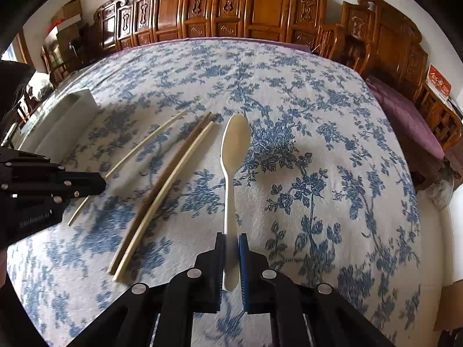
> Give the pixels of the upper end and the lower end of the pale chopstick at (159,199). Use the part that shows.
(213,121) and (115,282)
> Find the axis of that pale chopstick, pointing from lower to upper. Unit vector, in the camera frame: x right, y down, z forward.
x=0.40, y=-0.77, z=0.51
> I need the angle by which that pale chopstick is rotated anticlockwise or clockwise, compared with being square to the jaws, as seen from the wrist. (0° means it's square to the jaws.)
clockwise by 30°
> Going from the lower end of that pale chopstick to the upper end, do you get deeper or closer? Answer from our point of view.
deeper
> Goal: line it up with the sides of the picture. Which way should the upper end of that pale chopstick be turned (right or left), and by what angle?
turn it left by 31°
